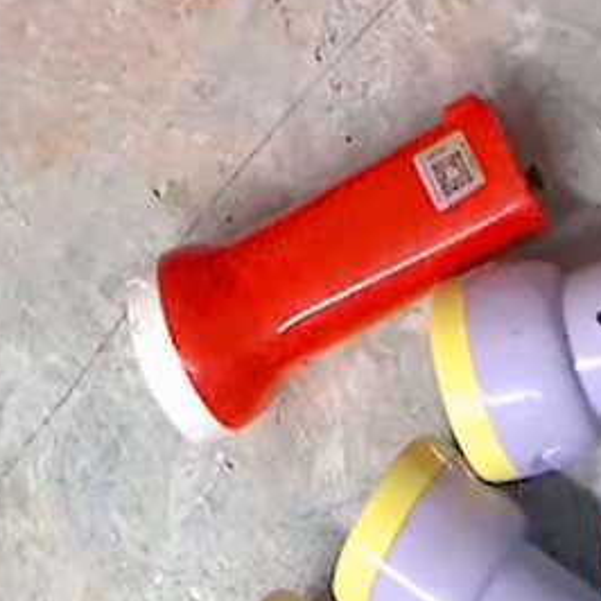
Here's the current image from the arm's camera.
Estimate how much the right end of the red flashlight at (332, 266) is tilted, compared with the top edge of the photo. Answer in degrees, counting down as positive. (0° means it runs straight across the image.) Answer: -30
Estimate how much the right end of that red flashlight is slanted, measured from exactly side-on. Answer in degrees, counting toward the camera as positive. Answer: 10
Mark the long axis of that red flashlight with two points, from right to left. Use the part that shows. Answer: (520, 159) and (142, 375)
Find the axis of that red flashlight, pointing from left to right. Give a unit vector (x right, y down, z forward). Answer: [0.87, -0.45, -0.19]
